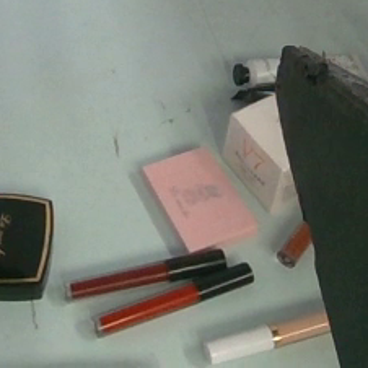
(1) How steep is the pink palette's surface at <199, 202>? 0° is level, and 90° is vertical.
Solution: 2°
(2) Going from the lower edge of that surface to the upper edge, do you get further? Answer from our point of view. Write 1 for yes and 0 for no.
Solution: 1
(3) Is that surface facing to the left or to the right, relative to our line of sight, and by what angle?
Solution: 6° right
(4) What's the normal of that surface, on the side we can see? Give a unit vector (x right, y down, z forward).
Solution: (0.08, -0.58, -0.81)
